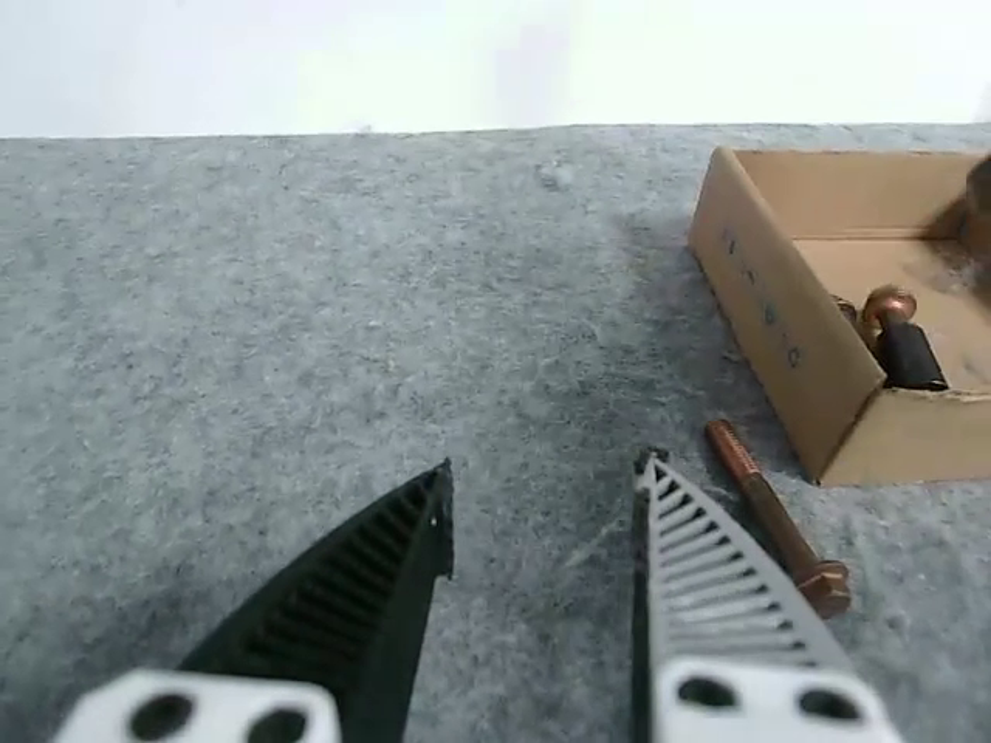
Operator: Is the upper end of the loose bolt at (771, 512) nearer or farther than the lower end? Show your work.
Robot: Ends: upper (710, 421); lower (838, 614)
Axis, lower to upper (right, down, forward): x=-0.18, y=-0.59, z=0.79
Result: farther
